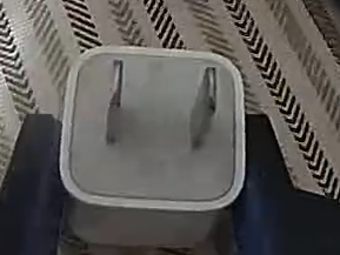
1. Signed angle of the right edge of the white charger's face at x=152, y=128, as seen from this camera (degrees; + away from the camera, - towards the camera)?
-3
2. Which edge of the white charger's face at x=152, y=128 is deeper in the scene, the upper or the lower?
the upper edge
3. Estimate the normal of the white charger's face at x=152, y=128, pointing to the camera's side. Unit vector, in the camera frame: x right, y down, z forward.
[-0.02, -0.27, -0.96]
